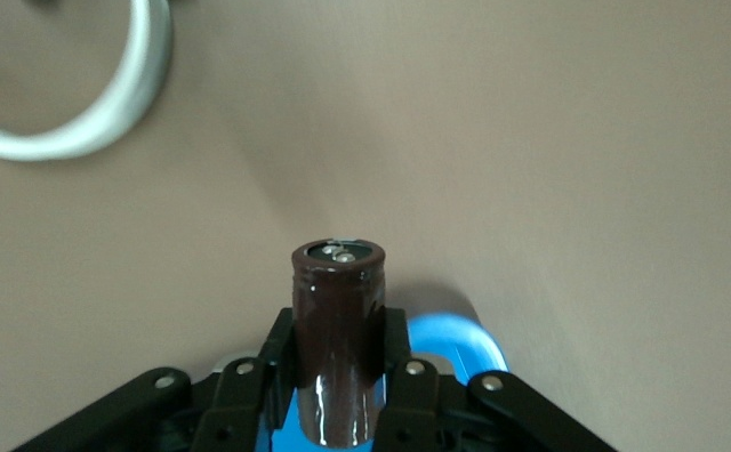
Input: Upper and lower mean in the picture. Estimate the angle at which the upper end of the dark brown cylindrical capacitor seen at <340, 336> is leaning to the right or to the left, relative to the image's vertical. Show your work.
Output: Ends: upper <340, 239>; lower <341, 448>
Result: 1° to the left
